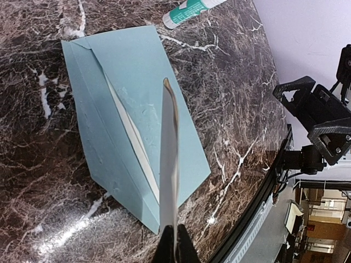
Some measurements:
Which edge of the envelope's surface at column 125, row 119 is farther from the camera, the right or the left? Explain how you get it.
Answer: Normal (right, down, forward): (0.67, -0.04, -0.74)
Result: the right edge
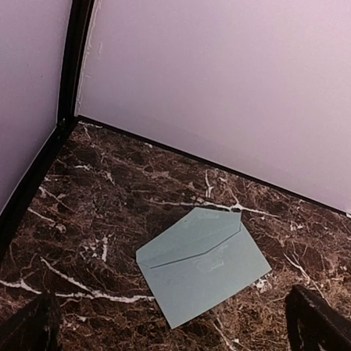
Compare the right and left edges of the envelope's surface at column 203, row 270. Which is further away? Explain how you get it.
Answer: Normal (right, down, forward): (0.35, -0.61, -0.71)
Result: the right edge
